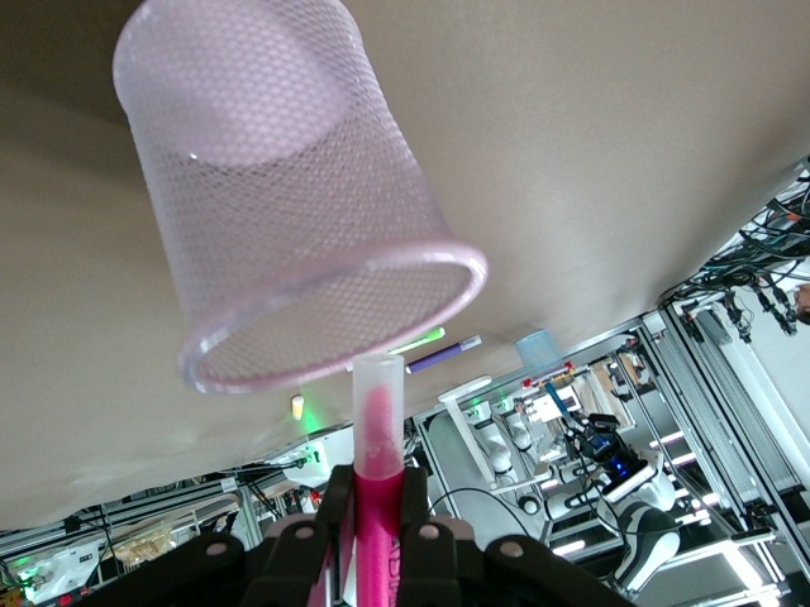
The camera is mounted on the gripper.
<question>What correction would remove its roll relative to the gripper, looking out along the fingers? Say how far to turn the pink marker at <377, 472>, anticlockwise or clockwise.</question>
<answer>turn it anticlockwise by 1°</answer>
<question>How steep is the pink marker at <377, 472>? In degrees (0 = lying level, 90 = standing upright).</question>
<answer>62°</answer>
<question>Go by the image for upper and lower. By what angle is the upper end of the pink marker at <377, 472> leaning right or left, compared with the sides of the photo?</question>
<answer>0°</answer>
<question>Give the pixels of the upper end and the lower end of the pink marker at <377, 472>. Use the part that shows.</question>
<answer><377, 355> and <378, 606></answer>
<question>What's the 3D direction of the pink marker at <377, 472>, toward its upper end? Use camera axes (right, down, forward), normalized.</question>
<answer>[0.00, -1.00, 0.00]</answer>
